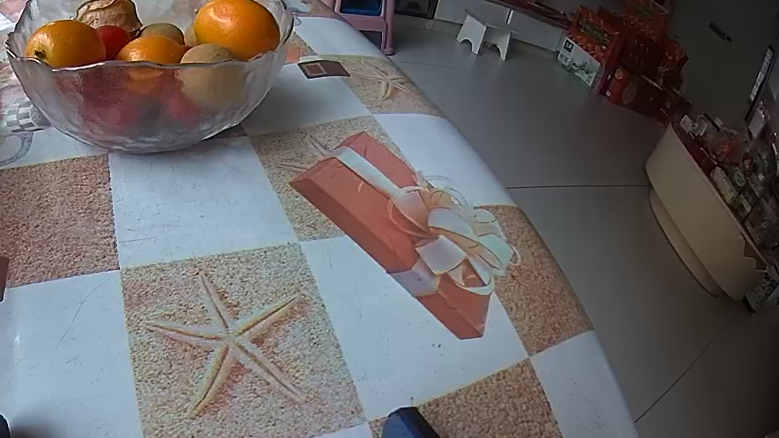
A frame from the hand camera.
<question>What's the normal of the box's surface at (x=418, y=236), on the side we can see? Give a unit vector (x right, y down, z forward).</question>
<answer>(0.26, -0.68, -0.69)</answer>
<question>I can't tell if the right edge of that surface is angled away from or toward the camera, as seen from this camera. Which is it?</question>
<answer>Away from the camera.</answer>
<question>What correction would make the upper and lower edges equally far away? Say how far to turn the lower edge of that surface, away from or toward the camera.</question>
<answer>Turn it away from the camera by 43°.</answer>
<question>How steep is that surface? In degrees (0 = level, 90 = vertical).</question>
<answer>5°.</answer>
